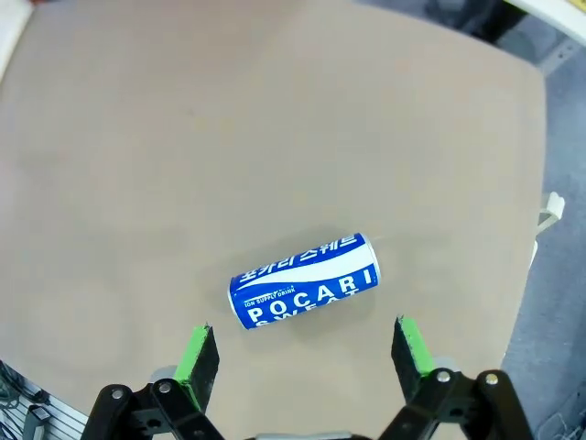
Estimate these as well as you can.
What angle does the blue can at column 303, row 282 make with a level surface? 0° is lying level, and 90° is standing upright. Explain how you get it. Ends: right column 374, row 254; left column 232, row 308
Axis, left to right (right, down, forward): [0.93, -0.36, -0.02]
Up: [-0.09, -0.05, -0.99]
Result: 2 degrees.
